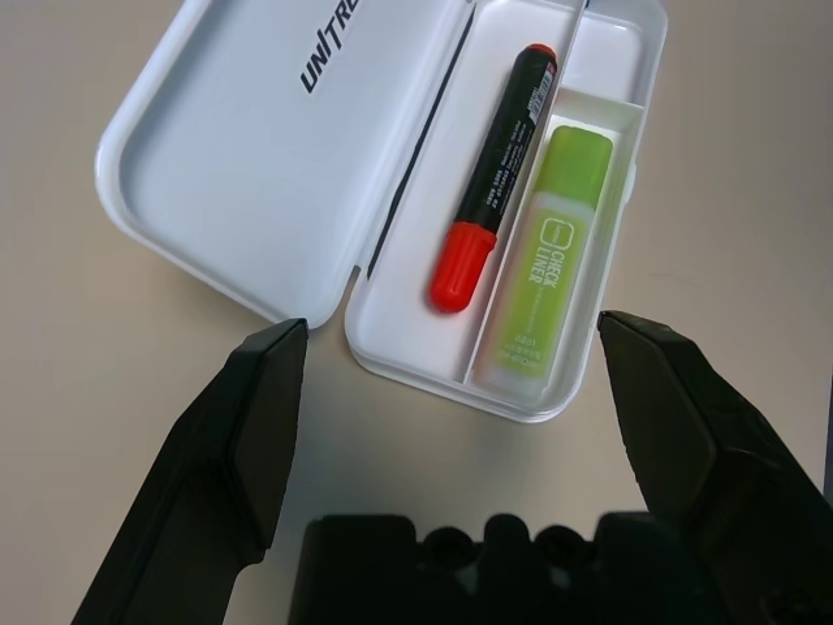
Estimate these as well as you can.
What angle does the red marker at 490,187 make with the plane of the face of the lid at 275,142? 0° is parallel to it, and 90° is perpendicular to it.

3 degrees

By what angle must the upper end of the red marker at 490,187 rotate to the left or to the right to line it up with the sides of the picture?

turn it left by 22 degrees

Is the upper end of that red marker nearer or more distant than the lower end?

more distant

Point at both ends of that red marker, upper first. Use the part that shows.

545,46 and 441,311

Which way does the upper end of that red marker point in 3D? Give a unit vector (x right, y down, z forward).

(0.36, -0.89, 0.28)

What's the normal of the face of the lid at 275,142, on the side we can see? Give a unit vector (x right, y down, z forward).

(0.83, 0.12, -0.54)

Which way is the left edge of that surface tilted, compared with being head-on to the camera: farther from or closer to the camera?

closer

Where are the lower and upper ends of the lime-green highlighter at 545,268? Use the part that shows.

508,397 and 584,129

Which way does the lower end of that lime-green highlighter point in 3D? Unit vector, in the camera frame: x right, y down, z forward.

(-0.32, 0.91, -0.27)

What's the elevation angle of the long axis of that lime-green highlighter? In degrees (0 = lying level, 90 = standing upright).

2 degrees

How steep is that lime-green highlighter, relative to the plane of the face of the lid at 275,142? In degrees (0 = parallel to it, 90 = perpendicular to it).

1 degree

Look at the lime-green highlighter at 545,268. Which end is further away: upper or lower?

upper

